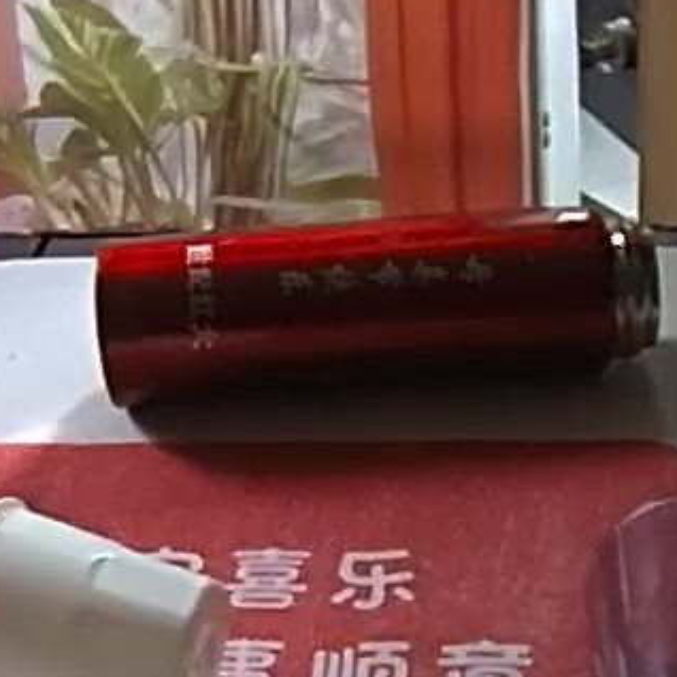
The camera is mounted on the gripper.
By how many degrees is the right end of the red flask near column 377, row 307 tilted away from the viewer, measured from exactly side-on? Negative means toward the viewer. 2
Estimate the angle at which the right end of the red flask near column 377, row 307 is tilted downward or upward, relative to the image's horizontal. 4 deg upward
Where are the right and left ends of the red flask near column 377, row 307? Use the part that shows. column 659, row 288 and column 96, row 332
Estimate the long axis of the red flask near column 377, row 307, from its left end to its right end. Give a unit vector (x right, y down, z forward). x=1.00, y=-0.08, z=0.01
